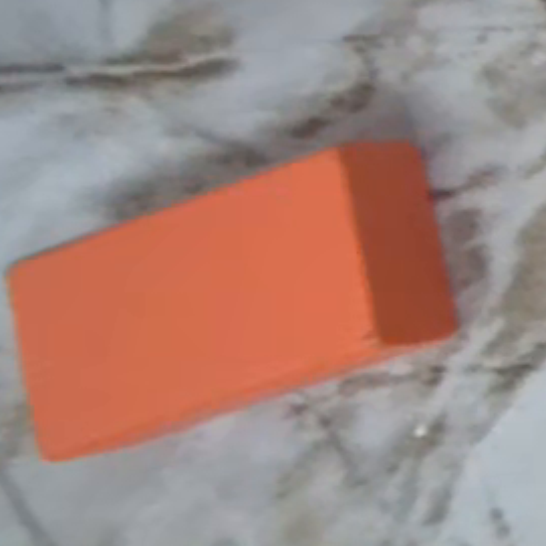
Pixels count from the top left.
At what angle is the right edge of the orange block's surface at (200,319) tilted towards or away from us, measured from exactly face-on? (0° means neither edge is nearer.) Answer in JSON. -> {"direction": "towards", "degrees": 49}
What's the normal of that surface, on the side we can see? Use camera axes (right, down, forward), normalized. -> x=-0.73, y=0.04, z=-0.68
